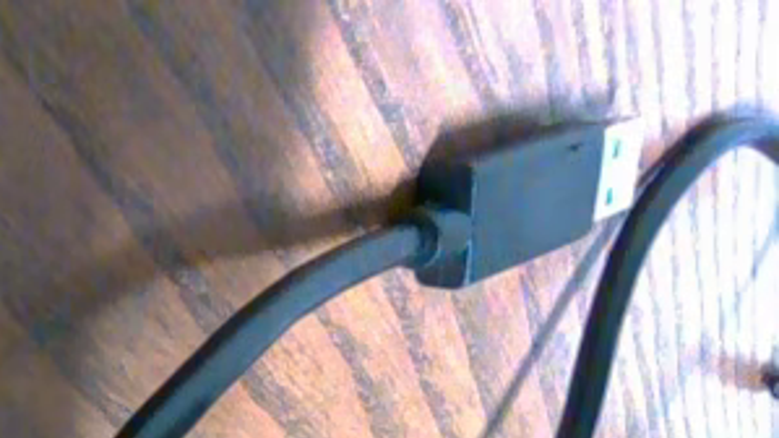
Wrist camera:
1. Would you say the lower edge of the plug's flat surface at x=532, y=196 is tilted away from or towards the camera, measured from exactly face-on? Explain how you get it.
Normal (right, down, forward): x=0.84, y=0.18, z=-0.52
Result: Away
